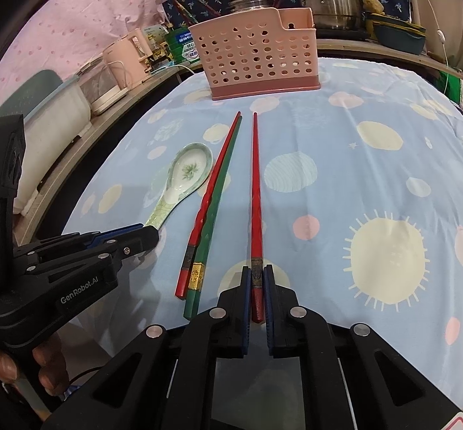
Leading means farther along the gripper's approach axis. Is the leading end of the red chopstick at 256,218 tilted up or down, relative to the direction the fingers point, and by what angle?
up by 41°
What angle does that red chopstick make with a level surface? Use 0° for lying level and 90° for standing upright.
2°
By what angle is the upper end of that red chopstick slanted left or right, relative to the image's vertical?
left by 1°
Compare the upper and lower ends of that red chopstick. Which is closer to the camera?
lower
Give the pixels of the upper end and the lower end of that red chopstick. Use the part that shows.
255,112 and 257,323
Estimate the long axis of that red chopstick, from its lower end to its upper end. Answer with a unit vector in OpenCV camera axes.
[0.06, -0.80, 0.59]
